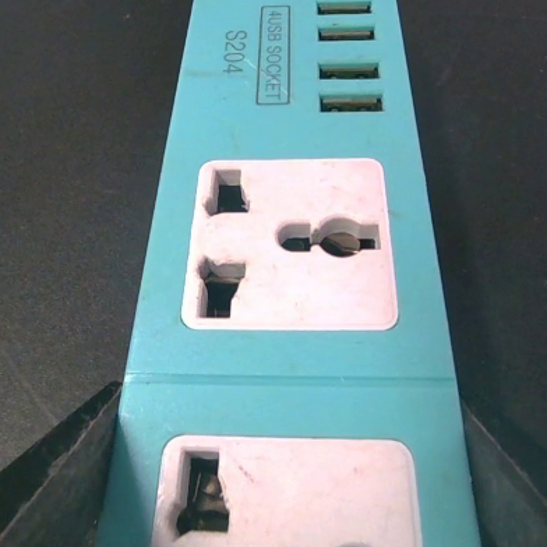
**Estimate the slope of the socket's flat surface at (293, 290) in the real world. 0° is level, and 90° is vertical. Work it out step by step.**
Normal (right, down, forward): (-0.05, -0.49, -0.87)
Up: (-0.02, -0.48, -0.88)
Result: 2 deg

